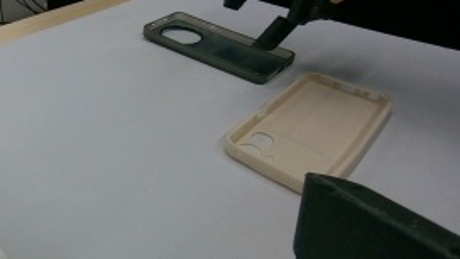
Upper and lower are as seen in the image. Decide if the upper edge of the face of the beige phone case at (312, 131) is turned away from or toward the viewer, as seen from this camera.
away from the viewer
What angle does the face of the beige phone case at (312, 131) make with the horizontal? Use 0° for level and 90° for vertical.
2 degrees
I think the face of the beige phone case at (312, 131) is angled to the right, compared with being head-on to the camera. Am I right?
yes
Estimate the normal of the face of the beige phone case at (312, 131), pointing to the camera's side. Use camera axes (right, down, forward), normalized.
(0.19, -0.80, -0.57)
